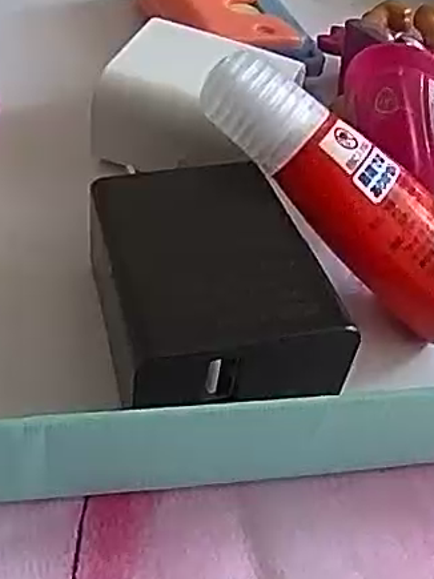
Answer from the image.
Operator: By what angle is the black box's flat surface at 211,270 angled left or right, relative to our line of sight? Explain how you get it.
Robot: Normal (right, down, forward): [0.10, -0.68, -0.73]
Result: right by 7°
